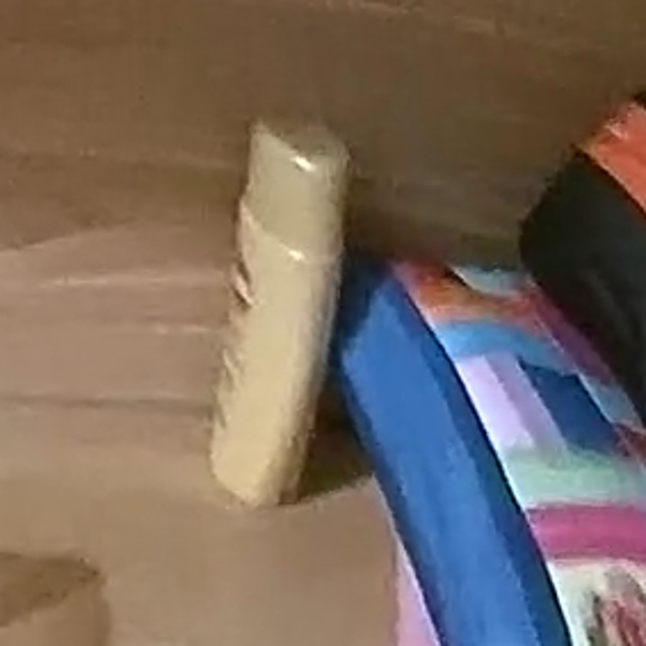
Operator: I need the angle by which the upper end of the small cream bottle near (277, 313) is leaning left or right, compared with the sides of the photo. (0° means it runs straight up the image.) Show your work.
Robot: Ends: upper (297, 122); lower (248, 503)
Result: 7 degrees right
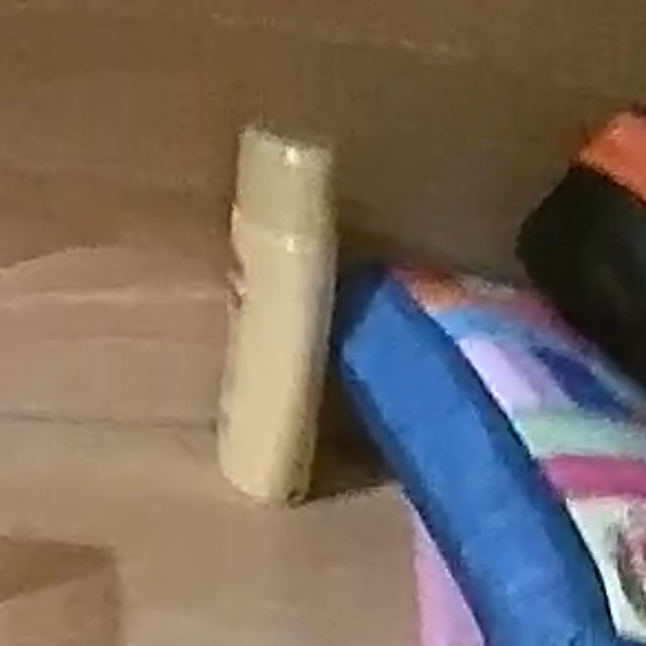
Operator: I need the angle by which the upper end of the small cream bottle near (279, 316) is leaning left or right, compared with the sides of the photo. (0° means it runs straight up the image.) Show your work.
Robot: Ends: upper (287, 129); lower (262, 504)
Result: 4 degrees right
